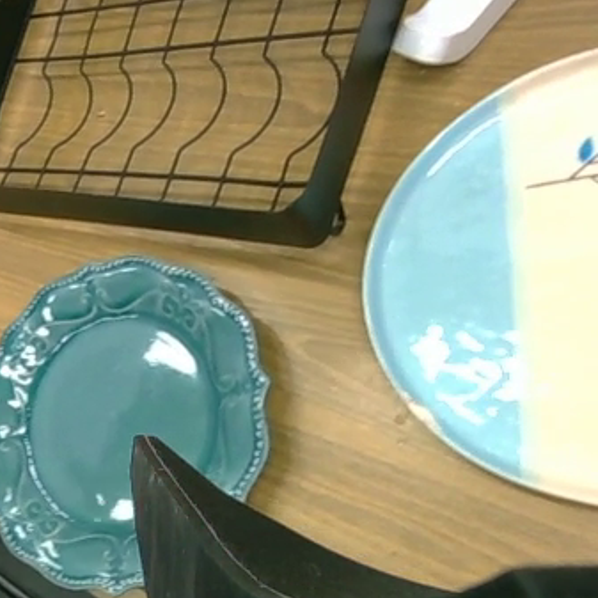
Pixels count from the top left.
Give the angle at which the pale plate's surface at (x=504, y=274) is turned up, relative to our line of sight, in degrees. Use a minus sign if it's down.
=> 20
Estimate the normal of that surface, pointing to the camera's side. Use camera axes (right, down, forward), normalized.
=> [-0.33, -0.32, -0.89]
